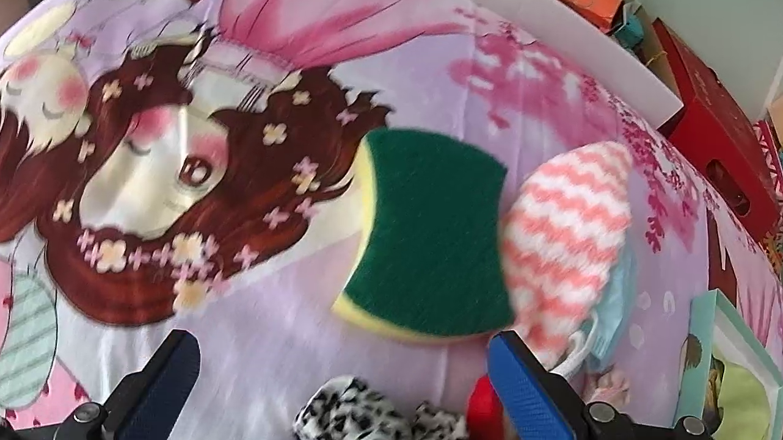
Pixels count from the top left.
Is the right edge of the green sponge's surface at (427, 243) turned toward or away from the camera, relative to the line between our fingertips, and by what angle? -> Away by 8°
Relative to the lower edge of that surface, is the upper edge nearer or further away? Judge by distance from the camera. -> Further away
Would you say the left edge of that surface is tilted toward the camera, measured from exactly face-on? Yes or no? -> Yes
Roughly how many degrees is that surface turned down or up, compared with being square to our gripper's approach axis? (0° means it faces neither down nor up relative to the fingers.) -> Up by 37°
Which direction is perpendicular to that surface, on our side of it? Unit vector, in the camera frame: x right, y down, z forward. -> x=0.27, y=-0.40, z=-0.88
